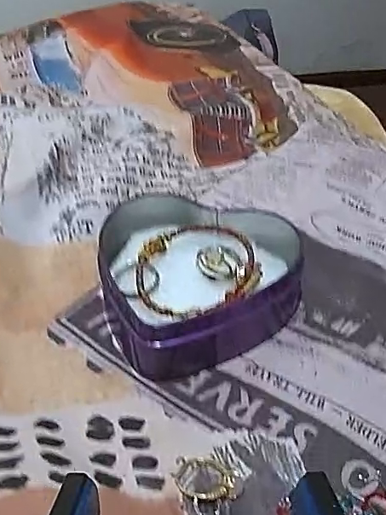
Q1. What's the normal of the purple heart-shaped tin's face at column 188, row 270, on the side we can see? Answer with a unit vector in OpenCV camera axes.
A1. [-0.08, -0.71, -0.70]

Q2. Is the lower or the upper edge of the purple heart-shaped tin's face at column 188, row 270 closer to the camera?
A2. lower

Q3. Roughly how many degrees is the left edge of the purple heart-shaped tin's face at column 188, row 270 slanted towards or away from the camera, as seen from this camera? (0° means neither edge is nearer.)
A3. 7° away

